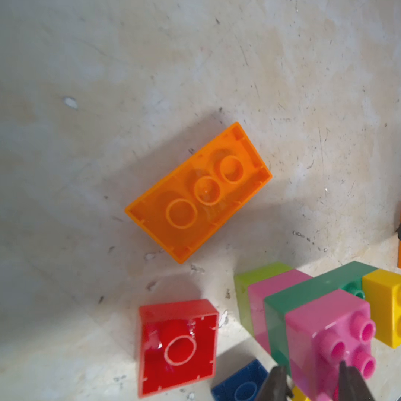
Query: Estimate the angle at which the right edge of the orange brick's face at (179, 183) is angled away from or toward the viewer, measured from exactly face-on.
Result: 13 degrees away
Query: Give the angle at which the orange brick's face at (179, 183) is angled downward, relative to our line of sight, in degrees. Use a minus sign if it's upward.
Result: 0
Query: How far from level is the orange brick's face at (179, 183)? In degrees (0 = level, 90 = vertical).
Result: 2 degrees
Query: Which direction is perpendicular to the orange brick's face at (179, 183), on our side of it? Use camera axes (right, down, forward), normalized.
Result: x=0.28, y=0.06, z=-0.96
